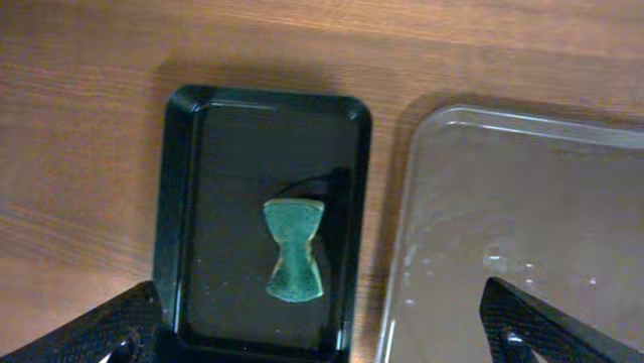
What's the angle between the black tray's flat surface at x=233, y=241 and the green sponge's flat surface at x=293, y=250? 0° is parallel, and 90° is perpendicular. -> 2°
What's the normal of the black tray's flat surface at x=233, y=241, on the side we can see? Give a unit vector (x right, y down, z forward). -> x=-0.06, y=0.01, z=-1.00
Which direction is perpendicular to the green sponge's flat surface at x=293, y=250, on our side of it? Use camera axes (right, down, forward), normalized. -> x=-0.02, y=0.01, z=-1.00
